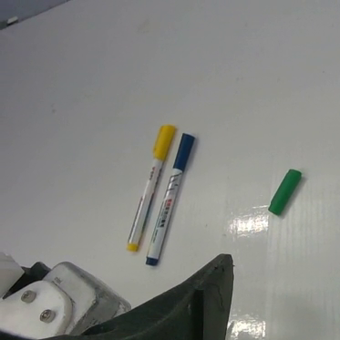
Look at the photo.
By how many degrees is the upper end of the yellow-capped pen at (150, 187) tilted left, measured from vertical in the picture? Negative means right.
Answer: -17
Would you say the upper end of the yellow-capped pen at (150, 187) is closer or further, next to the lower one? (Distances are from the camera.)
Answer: Further
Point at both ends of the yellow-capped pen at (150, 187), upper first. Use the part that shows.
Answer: (169, 124) and (131, 250)
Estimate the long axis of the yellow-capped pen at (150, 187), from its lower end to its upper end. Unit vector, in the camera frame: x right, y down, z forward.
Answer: x=0.28, y=-0.92, z=0.26
